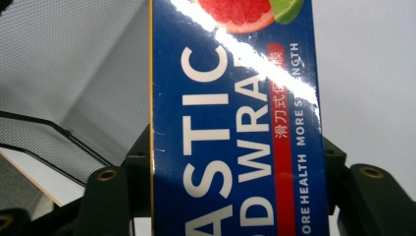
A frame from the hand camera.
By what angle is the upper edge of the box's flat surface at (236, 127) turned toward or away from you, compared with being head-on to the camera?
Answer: away by 1°
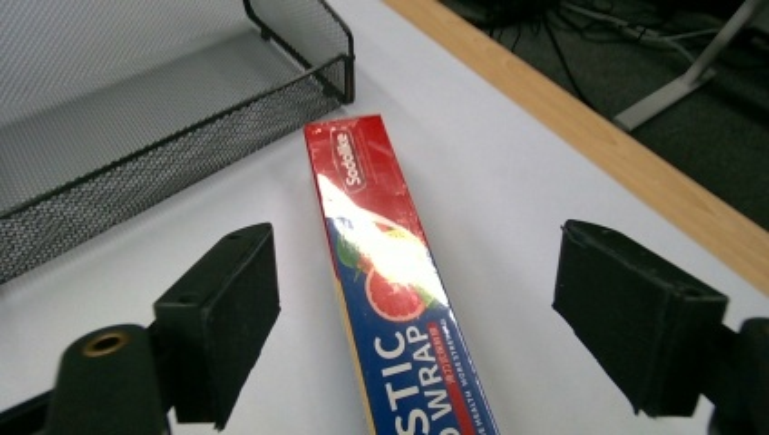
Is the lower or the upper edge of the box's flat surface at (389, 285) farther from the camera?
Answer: upper
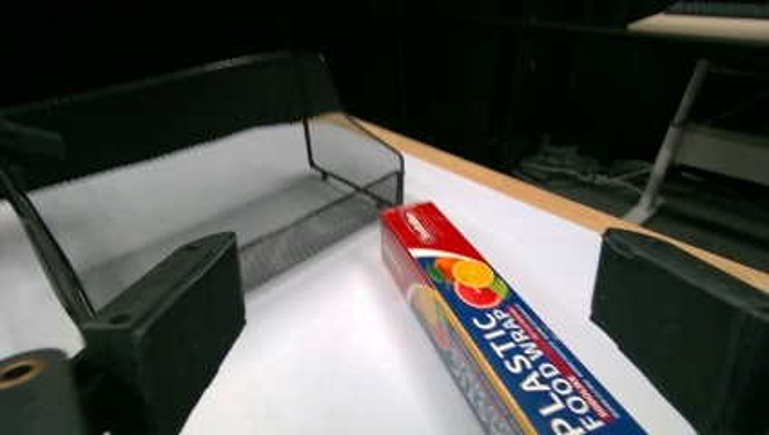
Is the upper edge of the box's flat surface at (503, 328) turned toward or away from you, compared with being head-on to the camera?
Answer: away
